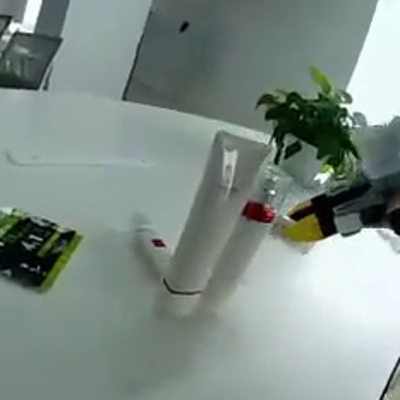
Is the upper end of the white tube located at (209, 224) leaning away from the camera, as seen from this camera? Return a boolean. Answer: False
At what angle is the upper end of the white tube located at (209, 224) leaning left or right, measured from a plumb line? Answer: 0 degrees
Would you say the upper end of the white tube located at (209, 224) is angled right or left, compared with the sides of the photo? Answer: Right
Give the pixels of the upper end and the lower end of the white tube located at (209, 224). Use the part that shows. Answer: (247, 135) and (168, 313)
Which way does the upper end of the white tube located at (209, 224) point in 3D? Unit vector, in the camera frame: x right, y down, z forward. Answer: (0.37, -0.87, -0.32)
